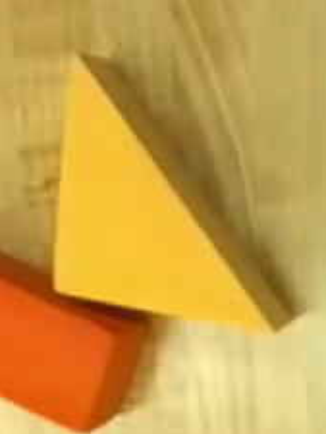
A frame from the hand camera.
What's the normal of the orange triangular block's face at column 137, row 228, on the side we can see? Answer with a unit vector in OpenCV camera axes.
(-0.17, -0.03, -0.98)
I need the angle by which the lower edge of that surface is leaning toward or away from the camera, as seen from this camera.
Toward by 1 degree
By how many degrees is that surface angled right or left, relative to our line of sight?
Left by 11 degrees
